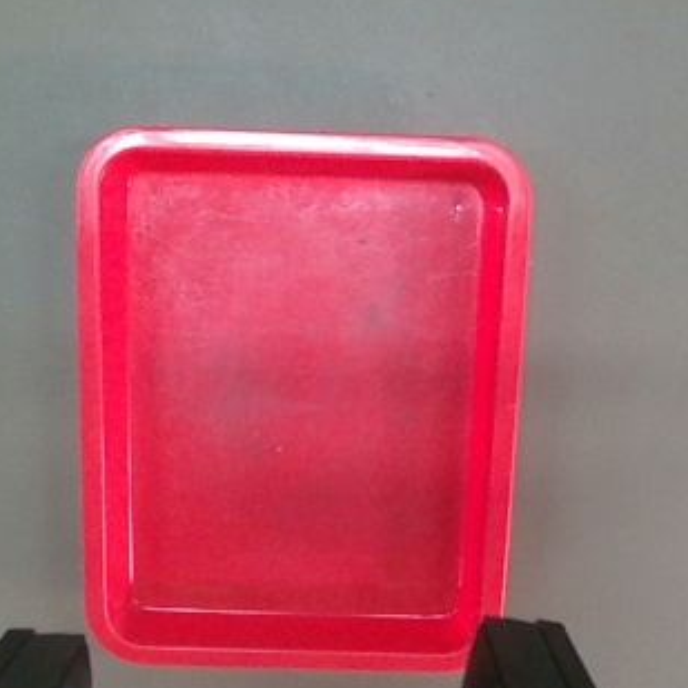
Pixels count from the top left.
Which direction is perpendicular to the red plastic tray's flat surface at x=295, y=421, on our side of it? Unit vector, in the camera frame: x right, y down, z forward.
[0.00, 0.15, -0.99]
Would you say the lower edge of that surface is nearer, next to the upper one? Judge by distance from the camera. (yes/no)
No
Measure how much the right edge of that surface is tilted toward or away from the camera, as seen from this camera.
3° toward
